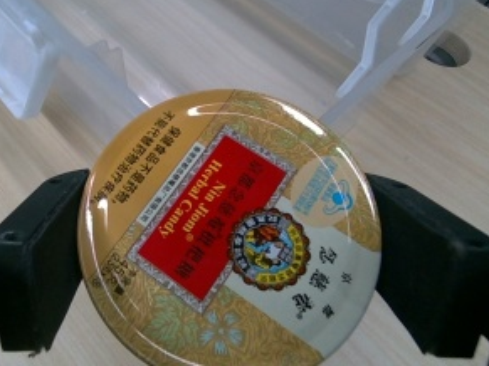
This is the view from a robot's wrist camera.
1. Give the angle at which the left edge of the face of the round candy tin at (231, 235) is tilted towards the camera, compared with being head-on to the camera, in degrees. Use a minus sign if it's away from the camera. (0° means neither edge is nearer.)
5
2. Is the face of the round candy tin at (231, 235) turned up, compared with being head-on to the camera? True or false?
True
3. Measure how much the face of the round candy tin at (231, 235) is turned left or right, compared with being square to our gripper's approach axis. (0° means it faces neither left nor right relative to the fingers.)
Left by 3 degrees
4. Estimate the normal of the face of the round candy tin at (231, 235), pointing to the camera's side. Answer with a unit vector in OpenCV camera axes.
x=0.12, y=-0.30, z=-0.95
